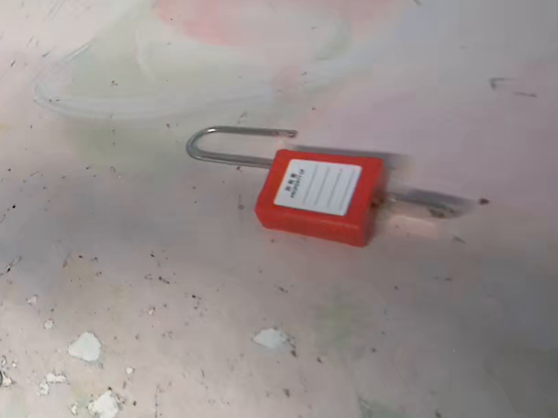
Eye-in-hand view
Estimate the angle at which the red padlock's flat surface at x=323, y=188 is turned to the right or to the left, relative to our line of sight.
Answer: Left by 10°.
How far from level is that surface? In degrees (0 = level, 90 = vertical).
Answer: 2°.
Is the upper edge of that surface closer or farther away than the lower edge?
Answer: Farther away.
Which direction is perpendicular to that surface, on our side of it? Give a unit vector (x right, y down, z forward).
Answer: x=-0.19, y=-0.46, z=-0.86
